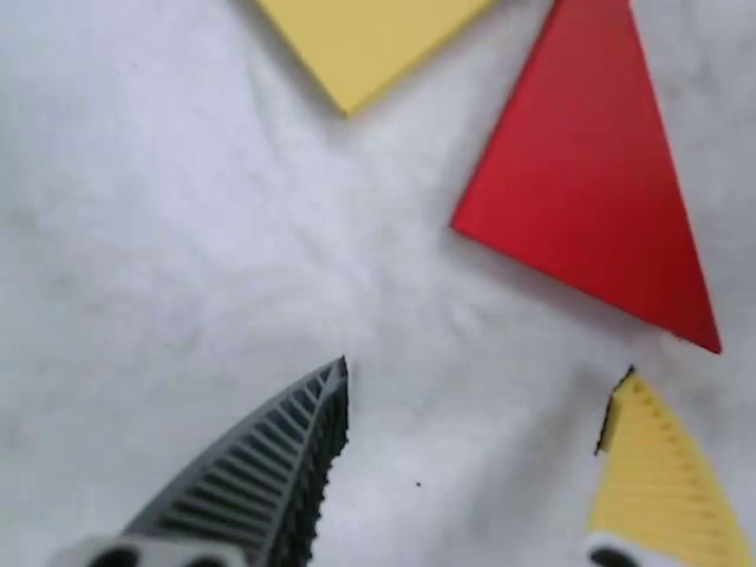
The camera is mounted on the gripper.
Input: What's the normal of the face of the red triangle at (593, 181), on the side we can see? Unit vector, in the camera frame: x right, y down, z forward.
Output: [-0.05, 0.16, -0.99]
